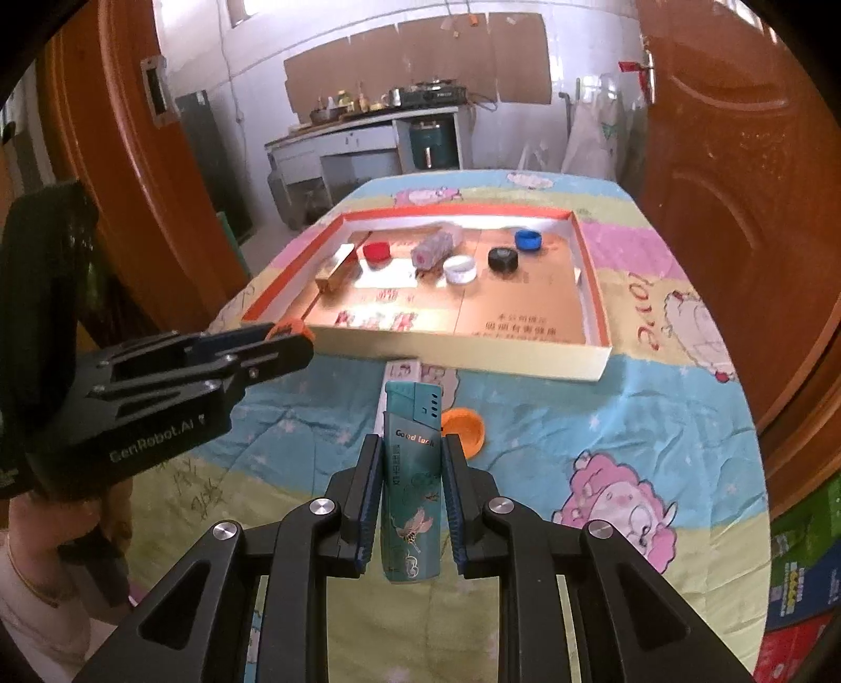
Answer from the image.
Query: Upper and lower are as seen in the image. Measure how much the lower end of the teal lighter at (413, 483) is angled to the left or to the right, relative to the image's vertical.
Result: 2° to the left
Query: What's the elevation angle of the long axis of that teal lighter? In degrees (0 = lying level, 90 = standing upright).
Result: 20°
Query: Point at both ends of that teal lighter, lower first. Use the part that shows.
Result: (410, 583) and (415, 382)
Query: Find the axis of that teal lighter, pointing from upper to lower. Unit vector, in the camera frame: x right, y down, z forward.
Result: [-0.02, 0.90, -0.43]
